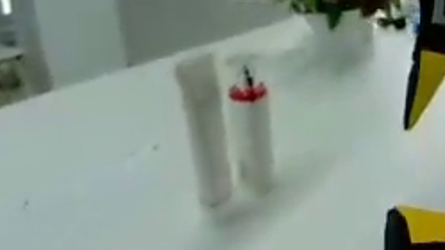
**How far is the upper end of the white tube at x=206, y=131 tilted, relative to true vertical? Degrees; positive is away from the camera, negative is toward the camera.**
-1

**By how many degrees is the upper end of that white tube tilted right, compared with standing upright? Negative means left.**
-2

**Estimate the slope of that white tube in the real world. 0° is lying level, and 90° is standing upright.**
88°

